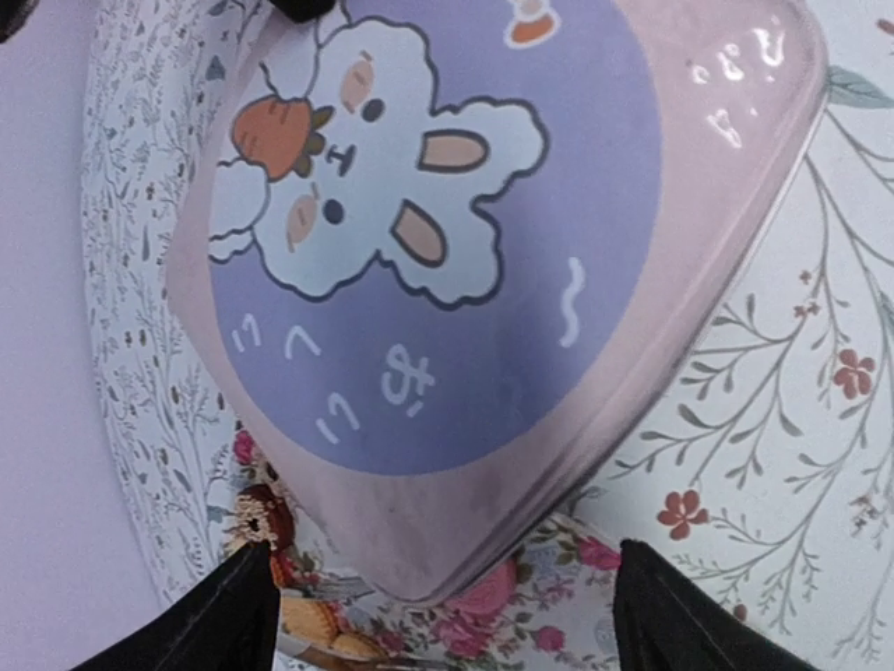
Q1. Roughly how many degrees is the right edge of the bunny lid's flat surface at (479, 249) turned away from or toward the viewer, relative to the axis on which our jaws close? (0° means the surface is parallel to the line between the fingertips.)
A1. toward by 32°

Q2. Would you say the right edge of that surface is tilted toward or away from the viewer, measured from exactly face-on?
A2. toward

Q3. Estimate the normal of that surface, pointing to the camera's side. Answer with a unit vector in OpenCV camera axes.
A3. x=-0.54, y=0.04, z=-0.84

